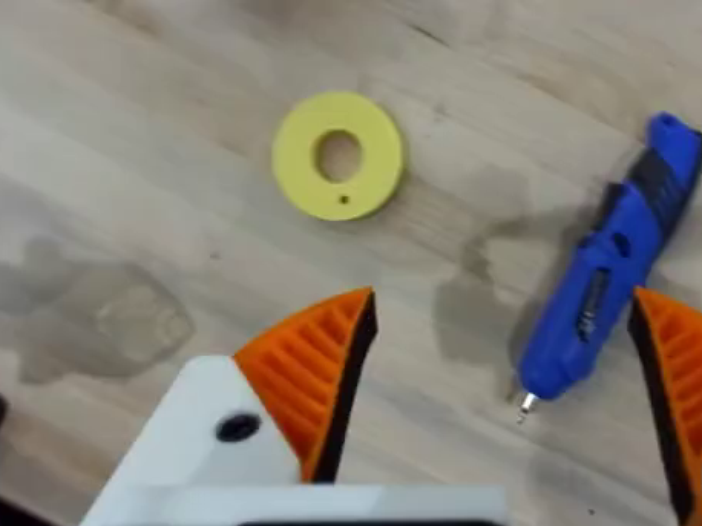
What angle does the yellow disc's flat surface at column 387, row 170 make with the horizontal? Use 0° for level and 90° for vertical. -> 1°
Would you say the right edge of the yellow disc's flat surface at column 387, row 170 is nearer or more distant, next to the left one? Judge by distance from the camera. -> nearer
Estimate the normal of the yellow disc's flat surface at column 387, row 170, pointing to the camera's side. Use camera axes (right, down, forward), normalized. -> [-0.28, 0.07, -0.96]
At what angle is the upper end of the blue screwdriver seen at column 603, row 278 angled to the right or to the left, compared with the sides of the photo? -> right by 31°
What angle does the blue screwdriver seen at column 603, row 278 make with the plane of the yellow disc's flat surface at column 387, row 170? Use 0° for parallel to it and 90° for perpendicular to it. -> 3°
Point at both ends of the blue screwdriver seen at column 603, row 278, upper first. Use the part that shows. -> column 696, row 127 and column 516, row 420
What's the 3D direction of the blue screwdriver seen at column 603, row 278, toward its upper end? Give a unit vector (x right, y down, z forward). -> [0.49, -0.86, -0.15]
